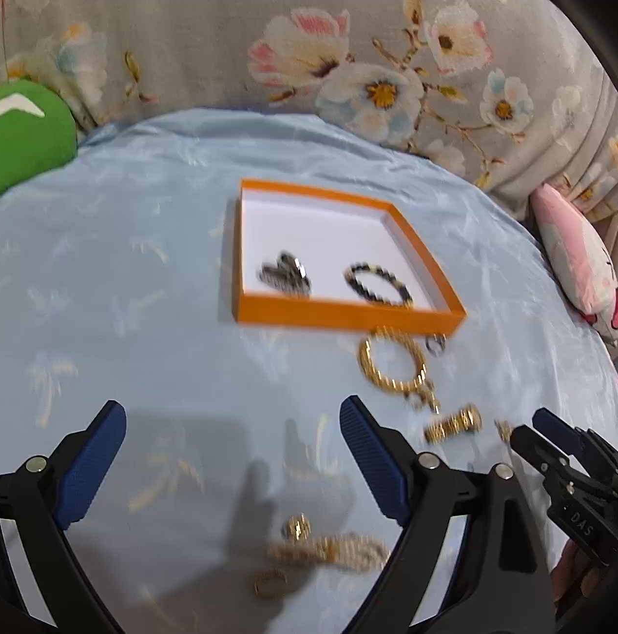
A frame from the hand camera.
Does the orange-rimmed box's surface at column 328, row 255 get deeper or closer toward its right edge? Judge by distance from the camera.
Deeper
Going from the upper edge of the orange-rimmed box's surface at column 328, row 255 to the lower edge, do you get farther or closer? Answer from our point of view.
Closer
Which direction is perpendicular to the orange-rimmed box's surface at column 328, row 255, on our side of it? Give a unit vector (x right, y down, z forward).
[0.25, -0.66, -0.71]
